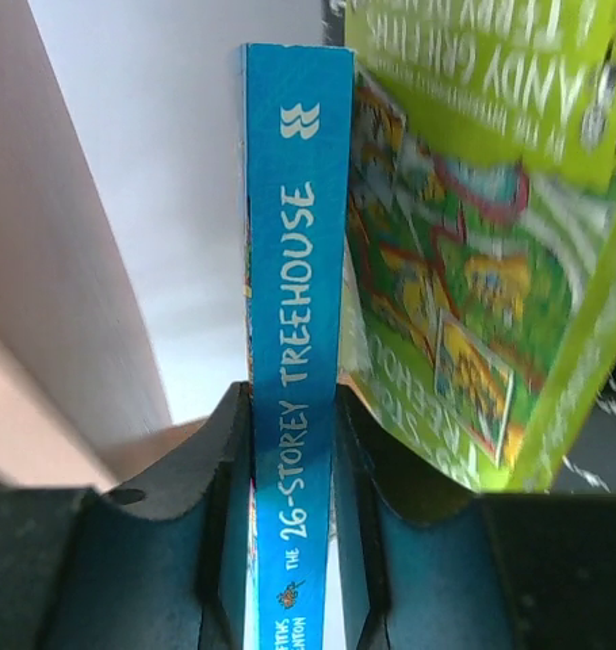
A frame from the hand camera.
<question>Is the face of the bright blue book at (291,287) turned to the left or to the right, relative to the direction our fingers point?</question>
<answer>Right</answer>
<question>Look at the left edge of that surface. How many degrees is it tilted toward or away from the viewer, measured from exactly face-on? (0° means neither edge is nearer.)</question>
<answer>Toward by 14°</answer>
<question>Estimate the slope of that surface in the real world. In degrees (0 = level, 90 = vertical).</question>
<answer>83°</answer>
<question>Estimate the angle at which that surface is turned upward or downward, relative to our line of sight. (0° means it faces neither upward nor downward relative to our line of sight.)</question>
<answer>Down by 21°</answer>
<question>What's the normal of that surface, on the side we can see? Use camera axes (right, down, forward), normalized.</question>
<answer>[0.25, 0.41, -0.88]</answer>
